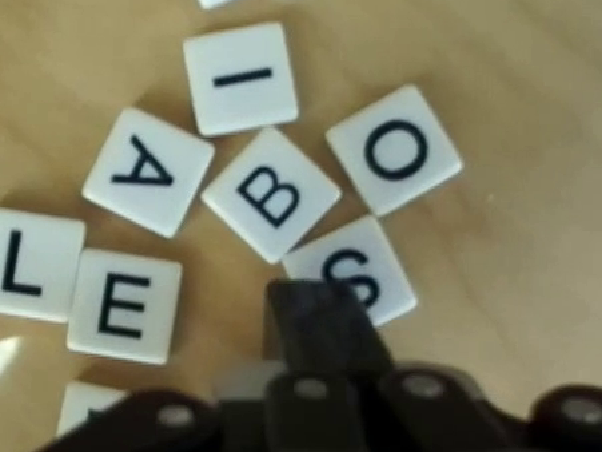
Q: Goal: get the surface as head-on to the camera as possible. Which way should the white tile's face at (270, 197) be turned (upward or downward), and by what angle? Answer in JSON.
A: {"turn": "down", "degrees": 3}
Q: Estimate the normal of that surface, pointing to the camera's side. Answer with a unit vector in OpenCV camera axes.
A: x=0.15, y=-0.03, z=-0.99
